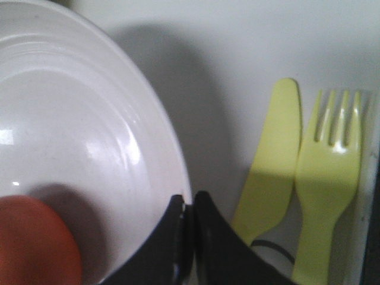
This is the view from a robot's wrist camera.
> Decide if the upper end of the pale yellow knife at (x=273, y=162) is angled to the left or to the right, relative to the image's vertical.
right
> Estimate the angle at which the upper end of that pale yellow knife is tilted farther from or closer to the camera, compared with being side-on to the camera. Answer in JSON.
{"direction": "farther", "degrees": 4}
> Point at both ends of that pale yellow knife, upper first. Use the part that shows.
(x=295, y=79) and (x=252, y=246)
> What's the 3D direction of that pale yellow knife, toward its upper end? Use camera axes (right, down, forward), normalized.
[0.27, -0.96, 0.06]
